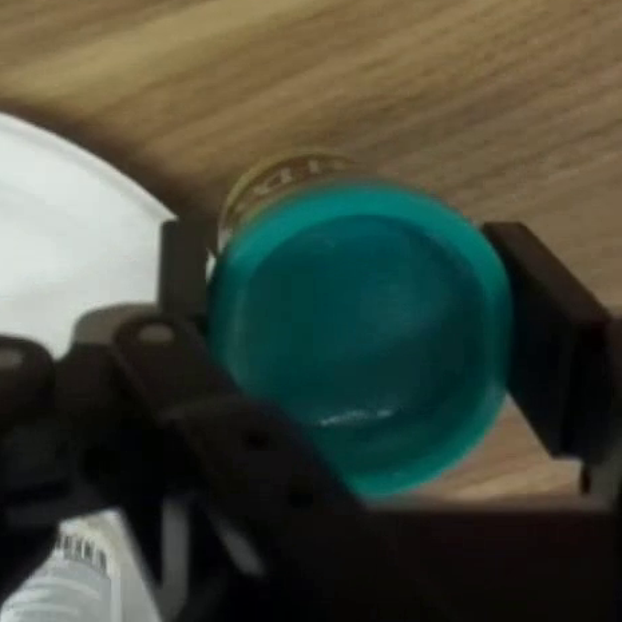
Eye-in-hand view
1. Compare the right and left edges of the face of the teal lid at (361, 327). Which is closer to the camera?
Left
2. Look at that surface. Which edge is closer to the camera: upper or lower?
Upper
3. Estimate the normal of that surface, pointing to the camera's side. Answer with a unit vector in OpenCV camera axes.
(0.11, 0.32, -0.94)
